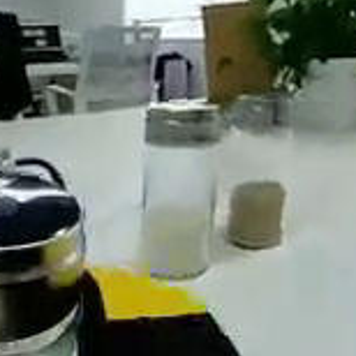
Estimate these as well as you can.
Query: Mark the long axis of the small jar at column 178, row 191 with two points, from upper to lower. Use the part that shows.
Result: column 180, row 102 and column 172, row 278
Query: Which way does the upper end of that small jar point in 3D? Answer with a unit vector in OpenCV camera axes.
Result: (0.02, -0.96, -0.29)
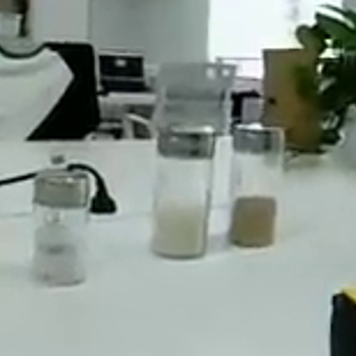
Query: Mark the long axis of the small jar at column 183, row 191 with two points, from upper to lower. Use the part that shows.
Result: column 189, row 124 and column 175, row 258
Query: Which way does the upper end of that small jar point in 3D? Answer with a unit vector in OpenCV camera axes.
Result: (0.09, -0.97, -0.21)
